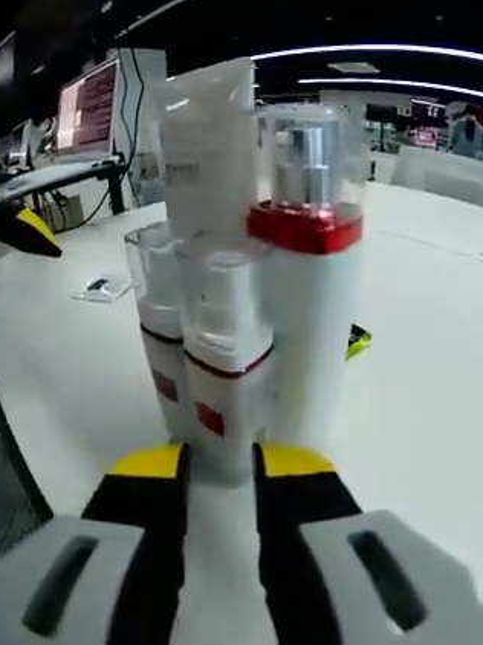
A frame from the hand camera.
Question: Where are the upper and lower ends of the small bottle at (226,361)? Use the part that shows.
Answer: (226,235) and (226,485)

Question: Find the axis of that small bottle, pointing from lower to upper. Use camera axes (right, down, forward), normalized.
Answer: (0.02, -0.88, -0.48)

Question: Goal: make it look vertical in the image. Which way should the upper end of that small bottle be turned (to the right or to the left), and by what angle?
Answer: 0°

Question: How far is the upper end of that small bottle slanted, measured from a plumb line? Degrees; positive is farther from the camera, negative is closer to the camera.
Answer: 5

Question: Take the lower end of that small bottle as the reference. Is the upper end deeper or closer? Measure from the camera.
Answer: Closer

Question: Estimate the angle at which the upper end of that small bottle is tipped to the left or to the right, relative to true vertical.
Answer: To the right by 4°

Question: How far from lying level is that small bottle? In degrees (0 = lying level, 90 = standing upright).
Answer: 84°

